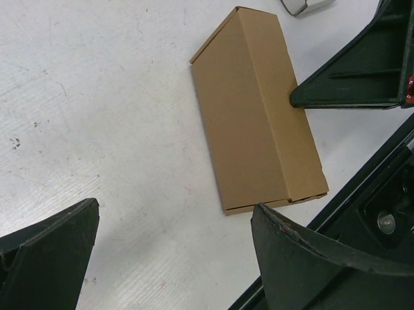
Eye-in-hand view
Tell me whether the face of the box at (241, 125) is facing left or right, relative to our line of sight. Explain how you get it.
Normal (right, down, forward): [-0.83, 0.08, -0.56]
Result: left

